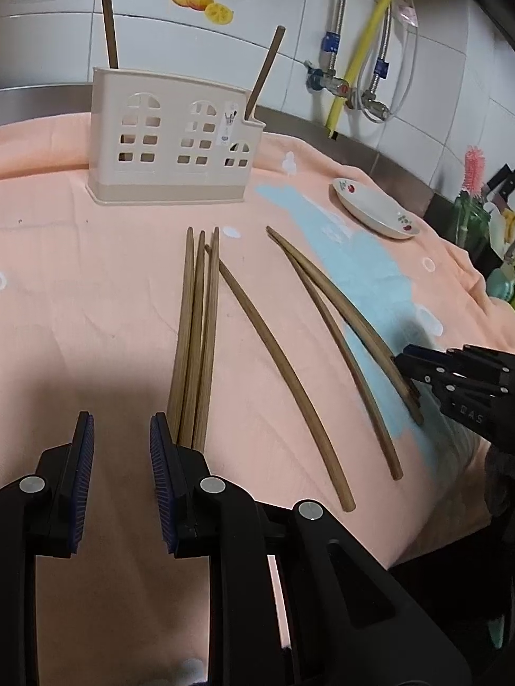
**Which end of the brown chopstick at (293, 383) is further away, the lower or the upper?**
The upper end.

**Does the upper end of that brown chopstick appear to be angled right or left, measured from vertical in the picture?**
Left.

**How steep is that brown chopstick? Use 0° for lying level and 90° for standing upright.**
0 deg.

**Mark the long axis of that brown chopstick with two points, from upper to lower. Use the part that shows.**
(218, 261) and (351, 510)

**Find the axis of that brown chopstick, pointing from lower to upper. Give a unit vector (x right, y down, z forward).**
(-0.46, -0.77, 0.45)

